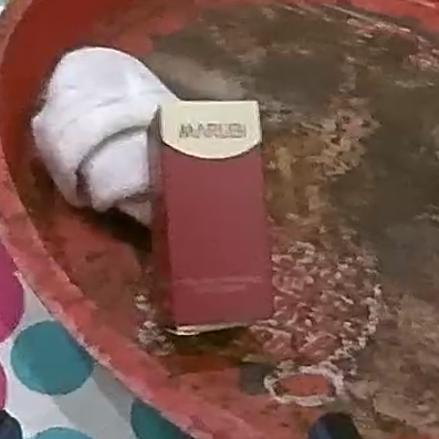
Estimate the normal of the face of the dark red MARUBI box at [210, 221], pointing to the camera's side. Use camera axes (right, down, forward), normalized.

[0.25, -0.15, -0.96]

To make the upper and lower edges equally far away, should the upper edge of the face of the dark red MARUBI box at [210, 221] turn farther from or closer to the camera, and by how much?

turn it 9° closer to the camera

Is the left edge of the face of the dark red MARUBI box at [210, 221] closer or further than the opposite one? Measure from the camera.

closer

